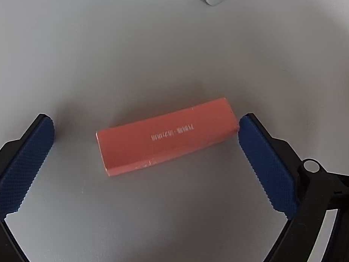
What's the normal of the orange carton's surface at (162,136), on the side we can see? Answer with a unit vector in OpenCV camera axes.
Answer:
[0.19, -0.27, -0.94]
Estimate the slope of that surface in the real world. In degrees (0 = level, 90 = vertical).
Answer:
3°.
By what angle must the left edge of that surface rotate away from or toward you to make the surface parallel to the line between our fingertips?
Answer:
Turn it 4° away from me.
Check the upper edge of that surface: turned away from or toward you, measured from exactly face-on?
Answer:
Away from me.
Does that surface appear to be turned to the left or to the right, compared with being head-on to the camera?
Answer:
To the right.
